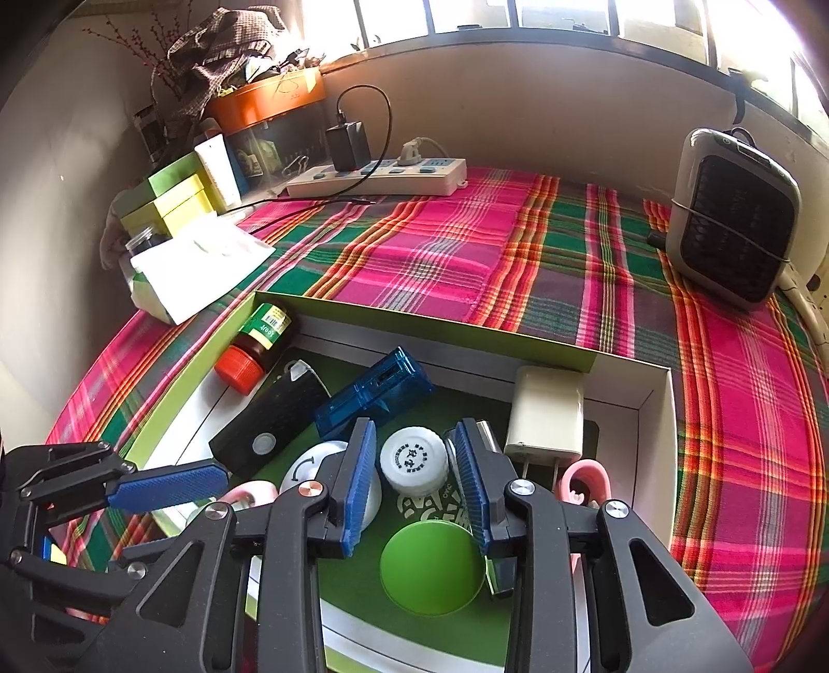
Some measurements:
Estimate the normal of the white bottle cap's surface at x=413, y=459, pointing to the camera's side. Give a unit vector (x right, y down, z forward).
(-0.13, -0.64, -0.76)
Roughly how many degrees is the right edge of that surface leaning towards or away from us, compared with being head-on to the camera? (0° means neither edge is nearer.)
8° towards
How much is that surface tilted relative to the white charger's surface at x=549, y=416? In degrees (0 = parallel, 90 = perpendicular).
2°
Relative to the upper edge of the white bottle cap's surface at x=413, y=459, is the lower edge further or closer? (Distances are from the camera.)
closer
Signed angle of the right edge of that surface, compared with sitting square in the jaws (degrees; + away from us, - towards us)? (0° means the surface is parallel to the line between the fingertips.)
-8
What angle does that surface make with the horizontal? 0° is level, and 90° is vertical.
4°
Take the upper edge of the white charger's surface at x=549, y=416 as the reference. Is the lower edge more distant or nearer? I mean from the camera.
nearer
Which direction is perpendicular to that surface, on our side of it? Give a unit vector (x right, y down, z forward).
(-0.15, -0.65, -0.74)
